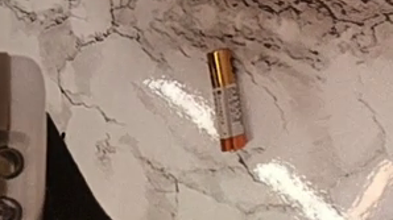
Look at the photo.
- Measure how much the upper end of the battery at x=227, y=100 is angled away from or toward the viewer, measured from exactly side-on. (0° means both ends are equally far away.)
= 1 degree away from the viewer
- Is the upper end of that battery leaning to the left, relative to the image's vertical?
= yes
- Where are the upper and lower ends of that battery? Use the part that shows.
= x=218, y=49 and x=234, y=151
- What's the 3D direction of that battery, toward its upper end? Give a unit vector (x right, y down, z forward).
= [-0.18, -0.98, 0.01]
